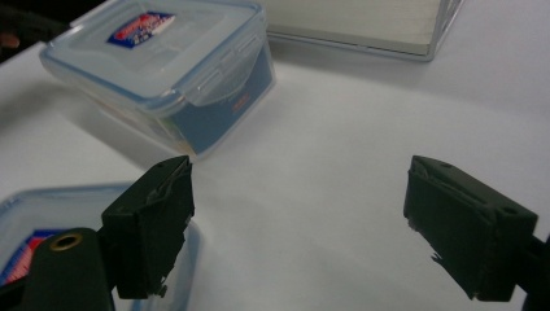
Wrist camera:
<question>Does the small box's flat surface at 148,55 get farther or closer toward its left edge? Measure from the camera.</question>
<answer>Farther.</answer>
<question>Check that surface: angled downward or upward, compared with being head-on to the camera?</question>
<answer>Upward.</answer>
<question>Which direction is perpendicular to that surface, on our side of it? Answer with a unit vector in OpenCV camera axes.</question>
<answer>[-0.21, -0.56, -0.80]</answer>
